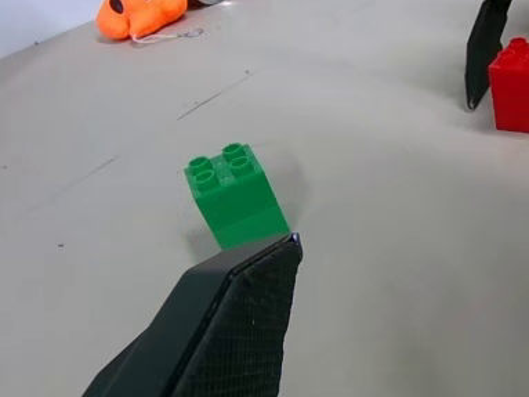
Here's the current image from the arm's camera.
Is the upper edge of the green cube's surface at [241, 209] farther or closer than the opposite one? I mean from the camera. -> Closer.
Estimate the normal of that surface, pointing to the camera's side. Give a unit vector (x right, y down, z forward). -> (0.18, 0.38, -0.91)
